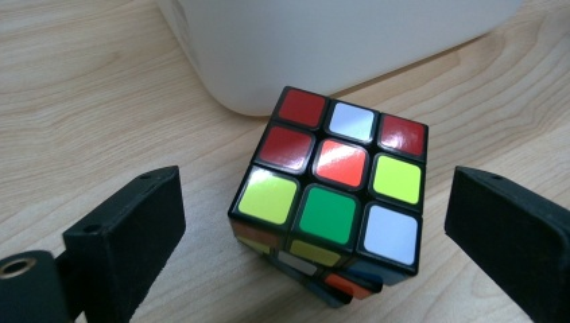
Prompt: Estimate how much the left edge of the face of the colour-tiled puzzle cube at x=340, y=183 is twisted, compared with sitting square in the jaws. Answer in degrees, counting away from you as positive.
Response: -4

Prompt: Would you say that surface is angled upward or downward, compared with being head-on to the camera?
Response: Up.

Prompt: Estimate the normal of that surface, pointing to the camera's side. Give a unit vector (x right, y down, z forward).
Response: (0.07, -0.51, -0.86)

